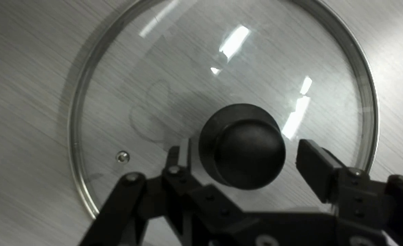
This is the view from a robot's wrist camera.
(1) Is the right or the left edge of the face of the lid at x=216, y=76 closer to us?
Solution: The left edge
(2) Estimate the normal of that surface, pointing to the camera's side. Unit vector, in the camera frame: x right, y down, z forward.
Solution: x=0.11, y=0.17, z=-0.98
